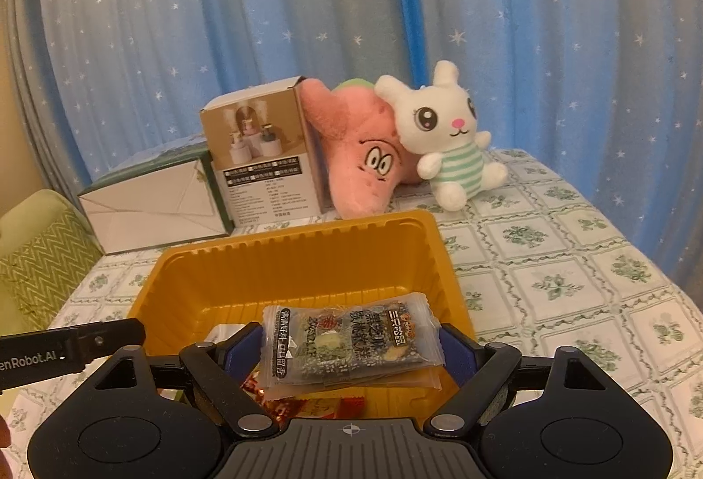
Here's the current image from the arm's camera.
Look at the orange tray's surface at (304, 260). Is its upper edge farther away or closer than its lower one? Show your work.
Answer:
Normal (right, down, forward): (-0.03, 0.40, -0.91)
Result: closer
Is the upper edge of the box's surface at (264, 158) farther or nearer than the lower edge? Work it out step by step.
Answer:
Normal (right, down, forward): (-0.01, 0.53, -0.85)
Result: nearer
